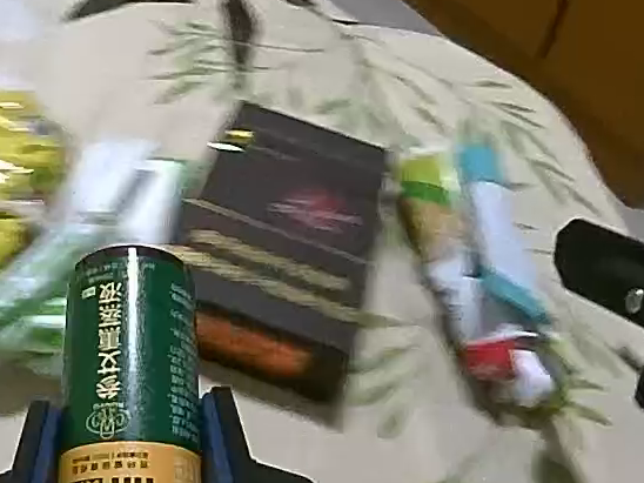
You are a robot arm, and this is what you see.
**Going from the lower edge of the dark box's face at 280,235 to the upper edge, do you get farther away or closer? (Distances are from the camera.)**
farther away

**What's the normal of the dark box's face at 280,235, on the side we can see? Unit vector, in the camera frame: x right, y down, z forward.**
(0.30, -0.68, -0.67)

